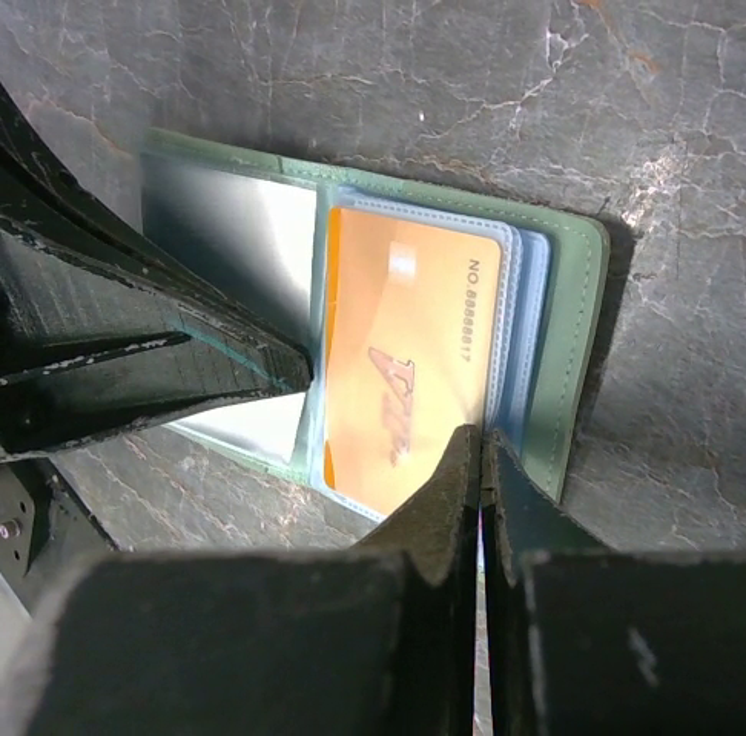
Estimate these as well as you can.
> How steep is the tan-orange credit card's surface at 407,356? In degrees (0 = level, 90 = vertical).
1°
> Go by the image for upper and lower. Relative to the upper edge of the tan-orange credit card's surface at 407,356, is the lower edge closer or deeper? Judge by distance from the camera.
deeper
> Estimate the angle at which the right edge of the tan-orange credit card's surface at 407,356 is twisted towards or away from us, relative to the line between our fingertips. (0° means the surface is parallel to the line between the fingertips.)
towards by 32°
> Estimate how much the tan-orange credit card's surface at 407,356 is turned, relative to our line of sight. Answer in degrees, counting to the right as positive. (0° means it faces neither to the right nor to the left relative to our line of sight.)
-39
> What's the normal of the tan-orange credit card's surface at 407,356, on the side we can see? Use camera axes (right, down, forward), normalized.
(-0.66, 0.22, -0.72)
